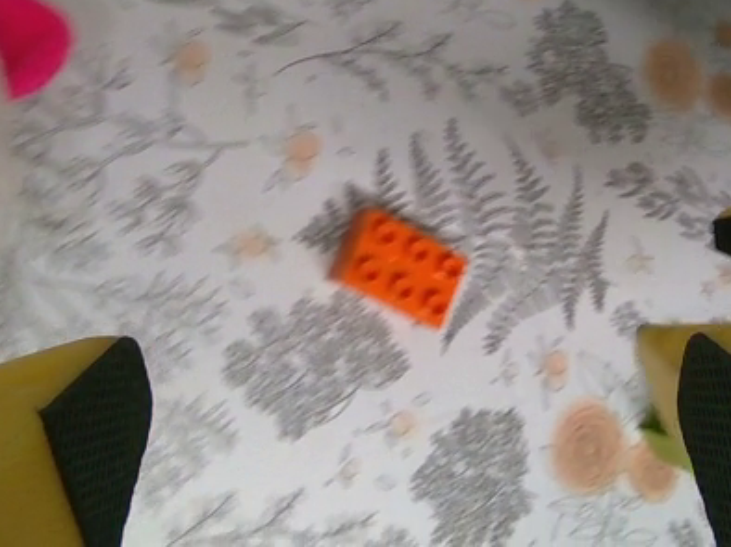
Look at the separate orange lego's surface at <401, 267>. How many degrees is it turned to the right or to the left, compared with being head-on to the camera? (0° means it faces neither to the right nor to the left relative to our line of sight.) right by 24 degrees
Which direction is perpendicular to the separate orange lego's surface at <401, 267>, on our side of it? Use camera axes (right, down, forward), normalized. x=0.36, y=0.03, z=-0.93
